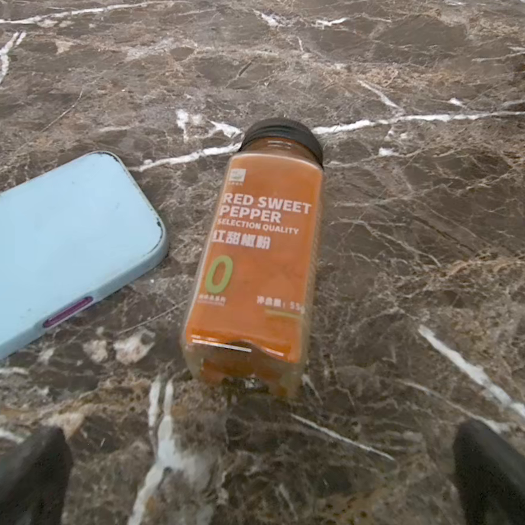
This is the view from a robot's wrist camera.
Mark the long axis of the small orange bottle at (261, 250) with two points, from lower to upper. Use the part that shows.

(236, 388) and (285, 118)

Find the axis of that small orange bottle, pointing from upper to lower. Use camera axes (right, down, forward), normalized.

x=-0.16, y=0.86, z=-0.48

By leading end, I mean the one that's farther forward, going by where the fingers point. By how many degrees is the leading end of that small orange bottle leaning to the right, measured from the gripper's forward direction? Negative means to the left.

11

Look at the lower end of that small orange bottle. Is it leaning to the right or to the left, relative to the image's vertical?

Left.

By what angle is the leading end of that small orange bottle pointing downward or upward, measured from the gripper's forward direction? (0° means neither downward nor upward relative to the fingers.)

Up by 28 degrees.

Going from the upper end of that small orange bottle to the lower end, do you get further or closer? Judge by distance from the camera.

Closer.

